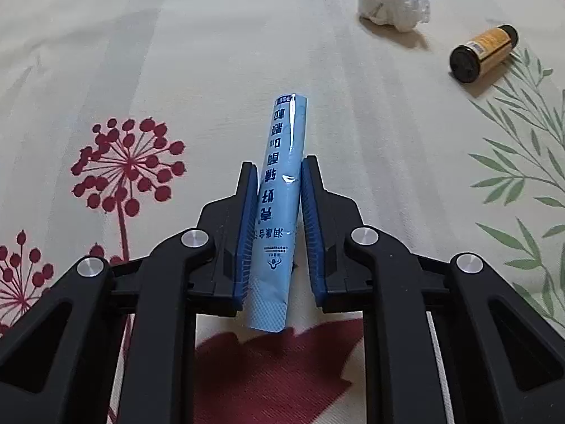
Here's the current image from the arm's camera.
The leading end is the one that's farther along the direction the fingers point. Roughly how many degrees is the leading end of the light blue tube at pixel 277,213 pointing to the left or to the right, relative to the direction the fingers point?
right by 7 deg
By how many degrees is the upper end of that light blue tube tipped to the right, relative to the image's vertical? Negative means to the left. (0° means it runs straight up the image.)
6
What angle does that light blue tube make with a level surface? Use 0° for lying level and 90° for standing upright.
1 deg
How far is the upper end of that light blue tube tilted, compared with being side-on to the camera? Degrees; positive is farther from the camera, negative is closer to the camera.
24
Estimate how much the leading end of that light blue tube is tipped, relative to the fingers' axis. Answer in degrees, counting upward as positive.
33
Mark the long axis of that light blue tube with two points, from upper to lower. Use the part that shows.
290,93 and 263,331
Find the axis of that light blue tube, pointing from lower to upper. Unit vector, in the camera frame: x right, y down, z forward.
(0.10, -0.93, 0.36)
